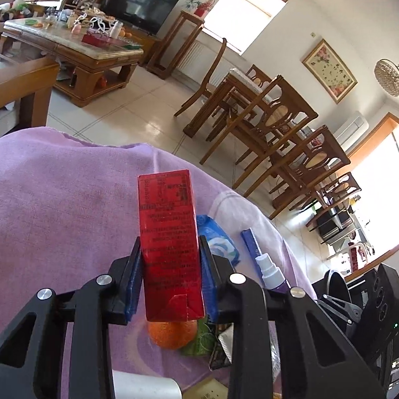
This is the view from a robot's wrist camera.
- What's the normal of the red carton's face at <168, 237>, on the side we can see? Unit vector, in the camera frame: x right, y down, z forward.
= x=0.05, y=-0.28, z=-0.96
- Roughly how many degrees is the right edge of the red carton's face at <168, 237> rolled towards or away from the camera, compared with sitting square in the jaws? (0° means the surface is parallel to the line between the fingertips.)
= Towards by 5 deg.
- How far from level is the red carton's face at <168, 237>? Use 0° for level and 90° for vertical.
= 42 deg.
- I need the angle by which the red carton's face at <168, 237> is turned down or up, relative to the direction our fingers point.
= Up by 33 deg.
